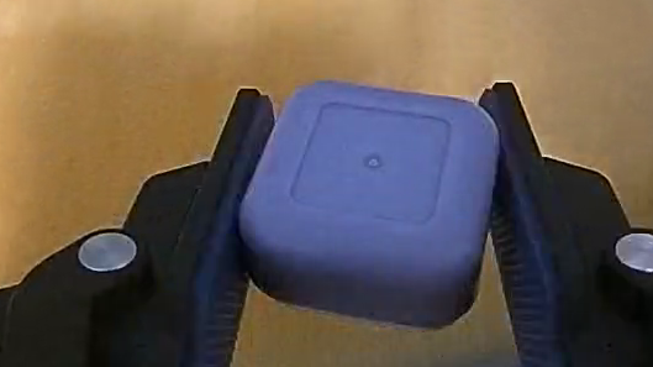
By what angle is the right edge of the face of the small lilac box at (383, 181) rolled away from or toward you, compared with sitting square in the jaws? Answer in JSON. {"direction": "away", "degrees": 3}
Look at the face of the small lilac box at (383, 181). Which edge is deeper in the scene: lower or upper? The upper edge
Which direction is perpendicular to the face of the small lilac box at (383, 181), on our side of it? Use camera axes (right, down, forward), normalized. x=0.02, y=-0.55, z=-0.83
